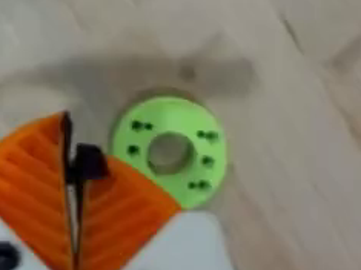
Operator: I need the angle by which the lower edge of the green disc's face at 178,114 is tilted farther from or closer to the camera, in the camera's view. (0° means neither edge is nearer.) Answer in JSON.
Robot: {"direction": "farther", "degrees": 6}
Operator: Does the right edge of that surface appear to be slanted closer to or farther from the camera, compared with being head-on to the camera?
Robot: farther
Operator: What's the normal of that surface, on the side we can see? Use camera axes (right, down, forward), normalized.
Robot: [0.18, 0.13, -0.97]
